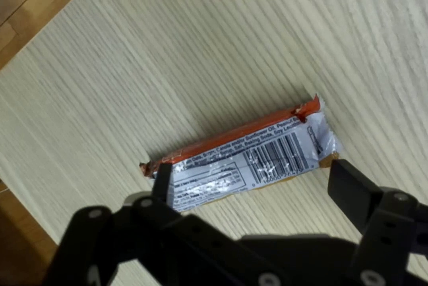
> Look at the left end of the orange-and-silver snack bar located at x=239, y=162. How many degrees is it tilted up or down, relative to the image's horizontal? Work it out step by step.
Ends: left x=151, y=197; right x=334, y=125
Result: down by 21 degrees
